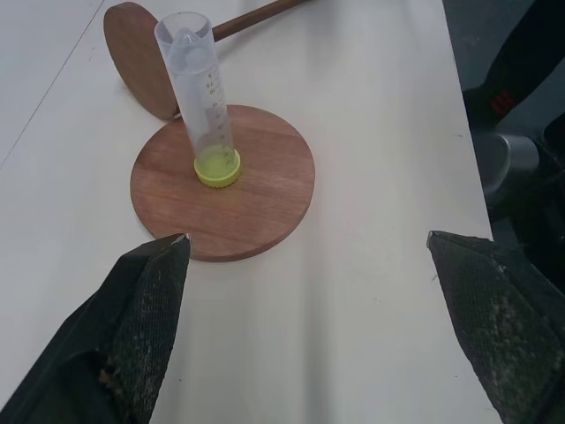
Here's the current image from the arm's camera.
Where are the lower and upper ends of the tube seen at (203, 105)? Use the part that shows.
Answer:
(222, 186) and (180, 12)
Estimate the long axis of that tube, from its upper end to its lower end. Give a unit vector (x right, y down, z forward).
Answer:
(0.01, 0.56, 0.83)
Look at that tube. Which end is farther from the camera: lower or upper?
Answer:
lower
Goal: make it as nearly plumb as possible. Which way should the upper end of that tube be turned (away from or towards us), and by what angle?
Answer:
turn it 5° towards us
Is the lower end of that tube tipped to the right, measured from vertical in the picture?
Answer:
yes
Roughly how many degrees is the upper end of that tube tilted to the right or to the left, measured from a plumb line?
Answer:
2° right
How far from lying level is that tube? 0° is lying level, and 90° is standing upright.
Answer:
85°
